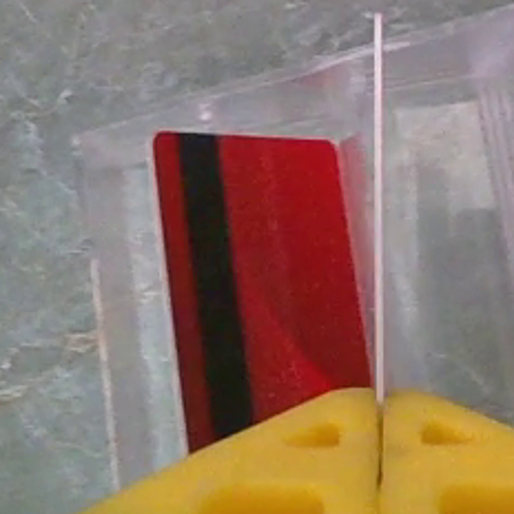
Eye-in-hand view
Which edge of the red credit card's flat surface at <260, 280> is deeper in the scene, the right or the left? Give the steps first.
Normal (right, down, forward): x=0.71, y=-0.15, z=-0.69
Result: Right
